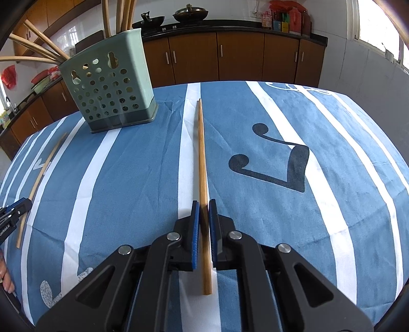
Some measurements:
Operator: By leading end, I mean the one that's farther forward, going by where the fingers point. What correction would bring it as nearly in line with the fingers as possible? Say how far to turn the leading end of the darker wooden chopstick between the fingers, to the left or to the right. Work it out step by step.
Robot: Ends: upper [199, 98]; lower [208, 295]
Axis, lower to upper (right, down, forward): x=-0.04, y=-0.77, z=0.64
Fingers: x=0.00, y=-0.26, z=0.97
Result: Turn it 3 deg right
